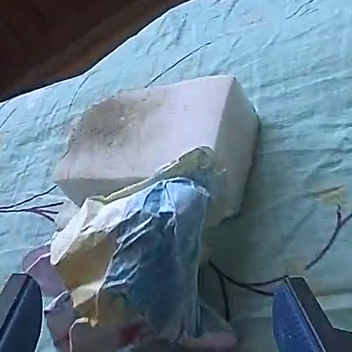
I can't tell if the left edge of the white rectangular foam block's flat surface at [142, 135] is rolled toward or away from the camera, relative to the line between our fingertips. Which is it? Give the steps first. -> Normal (right, down, forward): (-0.50, -0.57, -0.66)
Line between the fingertips: (1.00, 0.00, 0.05)
Result: Away from the camera.
